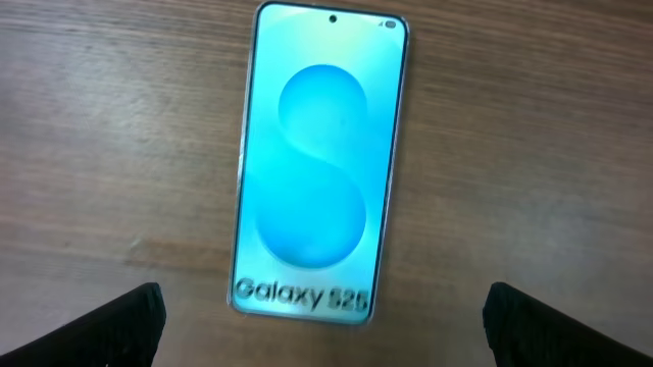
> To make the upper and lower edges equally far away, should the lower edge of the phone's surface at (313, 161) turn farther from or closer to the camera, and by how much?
Turn it 1 deg closer to the camera
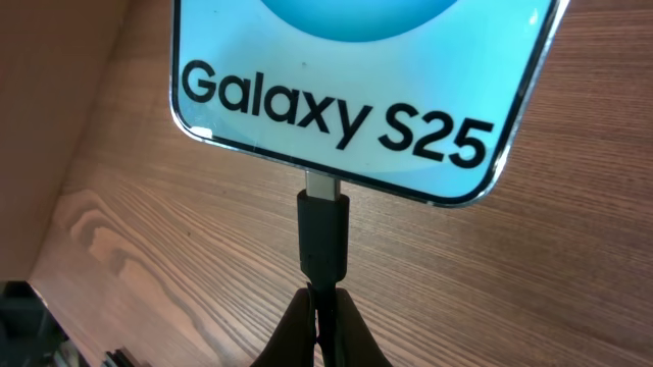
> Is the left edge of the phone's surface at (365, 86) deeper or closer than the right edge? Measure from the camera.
Deeper
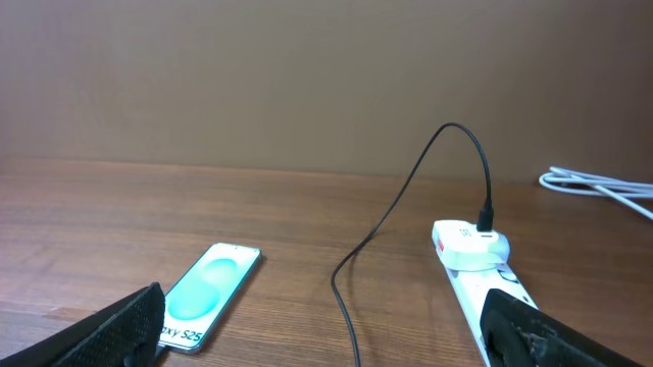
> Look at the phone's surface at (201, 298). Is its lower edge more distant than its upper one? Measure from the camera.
Nope
